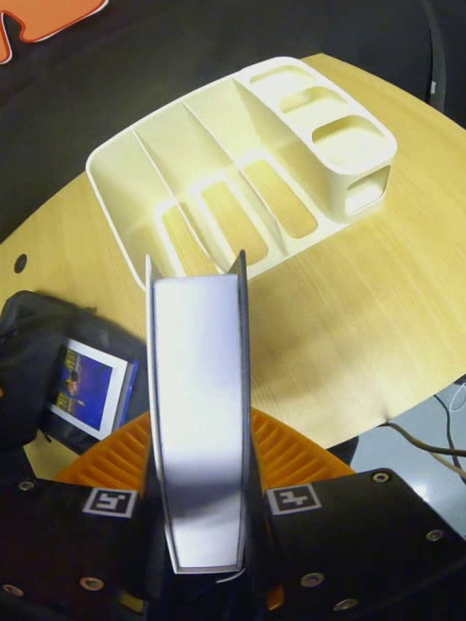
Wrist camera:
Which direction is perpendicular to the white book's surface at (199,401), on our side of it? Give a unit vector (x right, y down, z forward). (-0.01, -0.11, -0.99)
